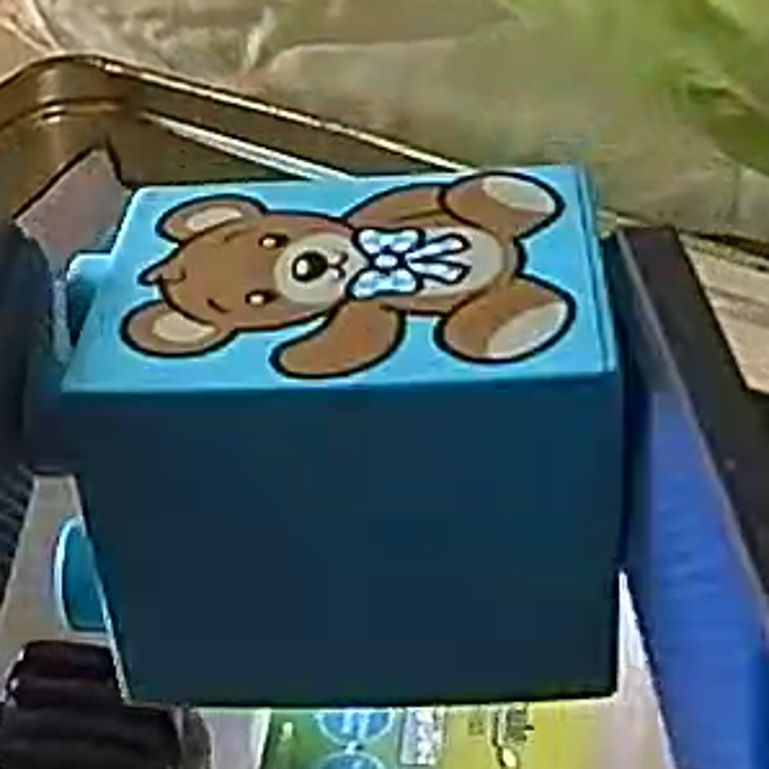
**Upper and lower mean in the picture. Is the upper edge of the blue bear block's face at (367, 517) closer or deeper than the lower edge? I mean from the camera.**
closer

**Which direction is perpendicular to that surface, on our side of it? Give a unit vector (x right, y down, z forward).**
[-0.04, 0.66, -0.75]

